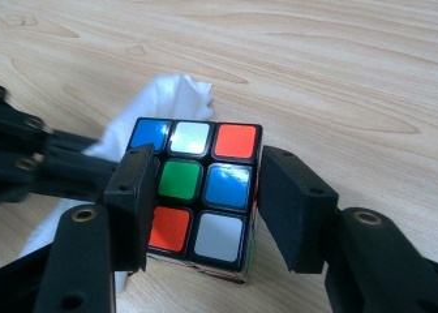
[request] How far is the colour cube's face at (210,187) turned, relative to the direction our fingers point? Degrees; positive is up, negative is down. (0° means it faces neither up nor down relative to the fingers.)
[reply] 40
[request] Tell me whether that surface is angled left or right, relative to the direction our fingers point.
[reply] Left
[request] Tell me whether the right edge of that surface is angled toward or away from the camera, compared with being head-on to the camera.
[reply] Toward
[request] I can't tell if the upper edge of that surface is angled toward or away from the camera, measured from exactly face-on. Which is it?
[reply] Away
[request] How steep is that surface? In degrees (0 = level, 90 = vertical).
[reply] 6 degrees
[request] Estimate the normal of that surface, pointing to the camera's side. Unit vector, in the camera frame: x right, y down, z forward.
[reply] [-0.12, -0.37, -0.92]
